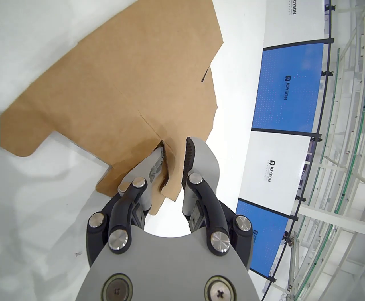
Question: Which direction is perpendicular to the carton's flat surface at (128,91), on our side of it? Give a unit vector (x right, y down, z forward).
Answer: [0.78, 0.20, -0.59]

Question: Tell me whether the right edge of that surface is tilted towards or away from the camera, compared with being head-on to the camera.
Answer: away from the camera

